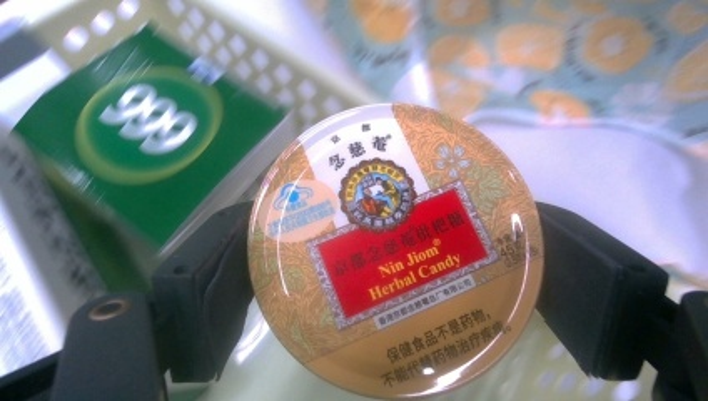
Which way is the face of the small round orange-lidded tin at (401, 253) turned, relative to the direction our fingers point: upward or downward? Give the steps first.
Normal (right, down, forward): x=-0.01, y=-0.16, z=-0.99
Fingers: x=0.00, y=-0.30, z=0.95
Result: upward

